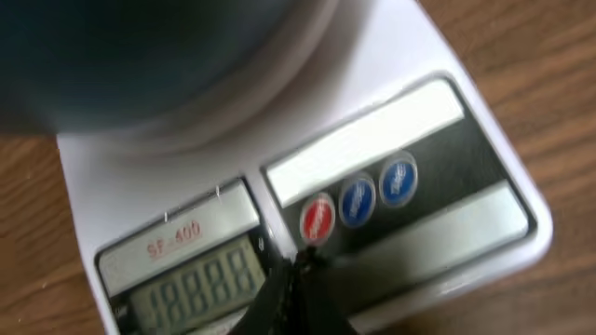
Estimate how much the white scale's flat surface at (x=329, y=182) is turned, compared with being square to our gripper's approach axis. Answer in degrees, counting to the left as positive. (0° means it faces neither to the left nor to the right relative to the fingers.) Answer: 14
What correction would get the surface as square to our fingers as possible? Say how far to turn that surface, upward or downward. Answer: turn it 32° downward
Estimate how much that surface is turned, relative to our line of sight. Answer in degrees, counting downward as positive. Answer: -3
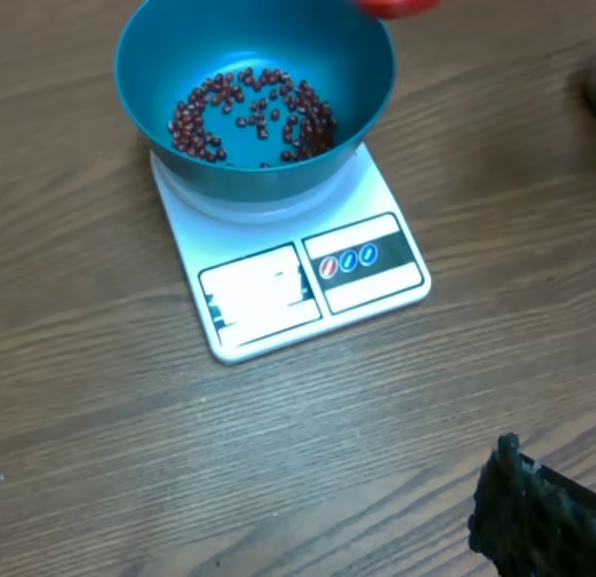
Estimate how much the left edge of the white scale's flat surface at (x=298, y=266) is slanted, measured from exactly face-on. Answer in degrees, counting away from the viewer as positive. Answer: -7
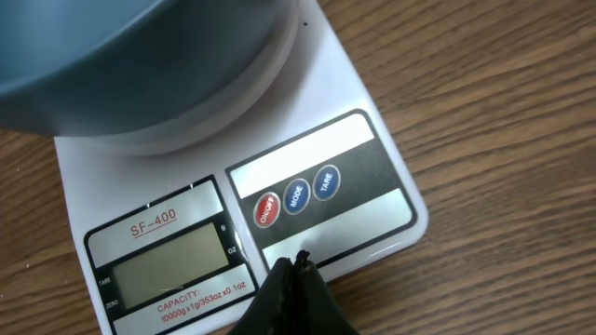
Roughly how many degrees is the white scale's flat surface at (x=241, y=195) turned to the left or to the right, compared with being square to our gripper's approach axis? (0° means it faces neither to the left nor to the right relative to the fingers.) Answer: 7° to the left
